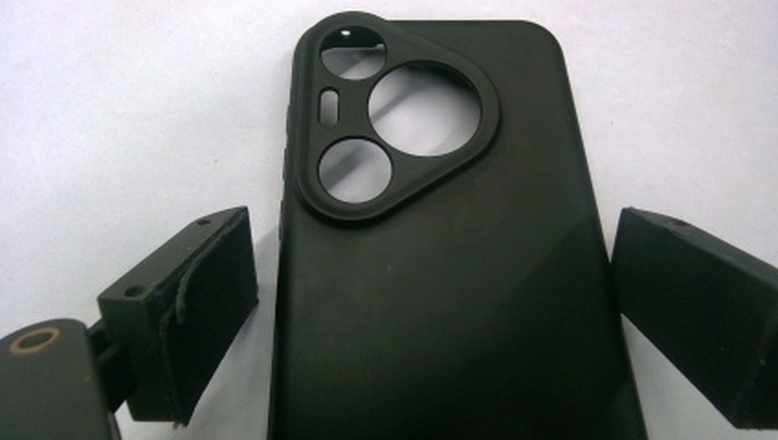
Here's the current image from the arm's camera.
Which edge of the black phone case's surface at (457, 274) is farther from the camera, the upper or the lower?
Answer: the upper edge
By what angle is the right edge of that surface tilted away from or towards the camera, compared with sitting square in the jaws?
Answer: 1° away from the camera
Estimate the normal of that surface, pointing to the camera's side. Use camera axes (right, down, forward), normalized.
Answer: [0.02, -0.34, -0.94]
